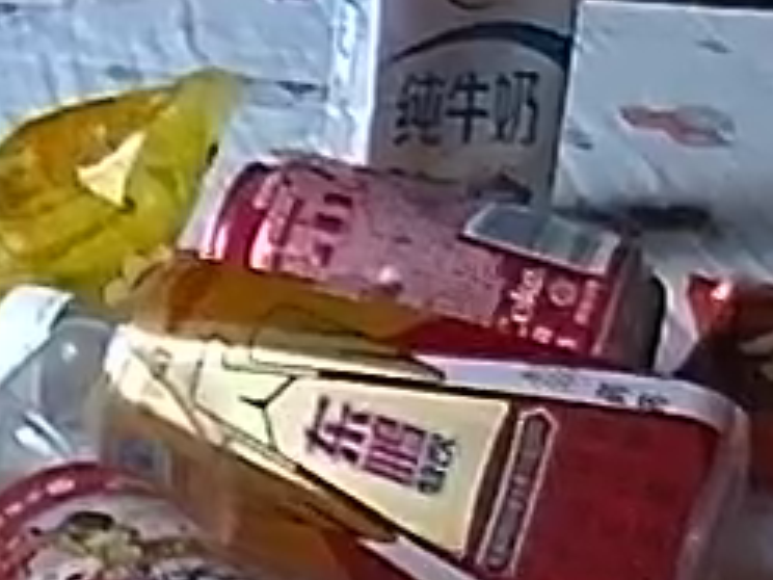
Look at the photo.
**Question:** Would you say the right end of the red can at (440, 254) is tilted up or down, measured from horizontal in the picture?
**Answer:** down

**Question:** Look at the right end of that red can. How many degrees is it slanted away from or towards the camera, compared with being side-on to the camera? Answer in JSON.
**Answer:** {"direction": "towards", "degrees": 12}

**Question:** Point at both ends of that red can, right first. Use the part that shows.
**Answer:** (661, 319) and (216, 193)

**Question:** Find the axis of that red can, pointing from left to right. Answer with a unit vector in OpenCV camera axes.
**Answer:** (0.94, 0.26, -0.23)

